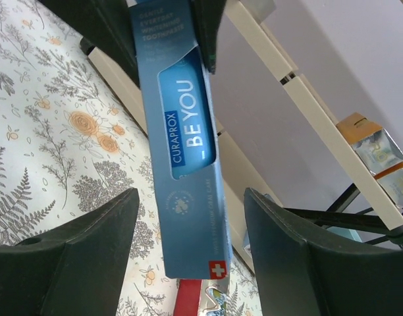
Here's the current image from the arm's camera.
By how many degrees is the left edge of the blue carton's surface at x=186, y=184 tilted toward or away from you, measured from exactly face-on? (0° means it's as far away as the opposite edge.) 19° away.
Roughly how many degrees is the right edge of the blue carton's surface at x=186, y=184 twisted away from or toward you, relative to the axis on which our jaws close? 17° toward.
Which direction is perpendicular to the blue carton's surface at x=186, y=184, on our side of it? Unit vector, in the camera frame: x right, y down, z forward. [-0.27, 0.00, -0.96]
